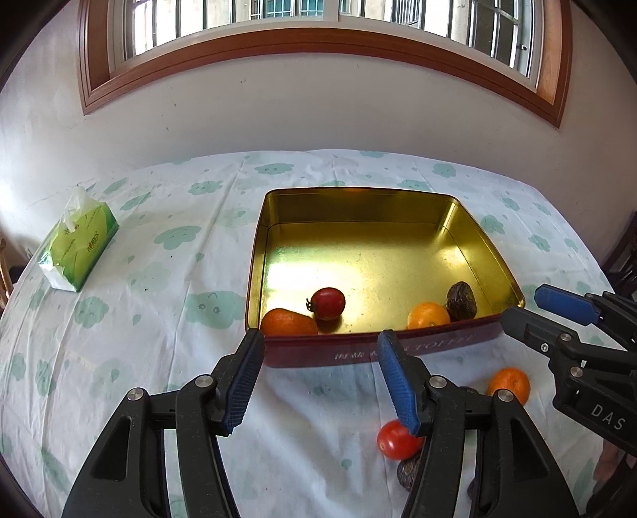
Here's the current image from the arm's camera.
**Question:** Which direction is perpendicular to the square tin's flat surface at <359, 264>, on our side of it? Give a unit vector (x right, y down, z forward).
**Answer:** x=0.03, y=-0.69, z=-0.72

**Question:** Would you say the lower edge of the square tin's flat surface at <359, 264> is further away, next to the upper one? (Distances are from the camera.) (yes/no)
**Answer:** No.

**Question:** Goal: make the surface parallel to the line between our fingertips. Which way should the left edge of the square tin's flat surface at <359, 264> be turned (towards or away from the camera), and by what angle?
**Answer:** Turn it 1 degree away from the camera.

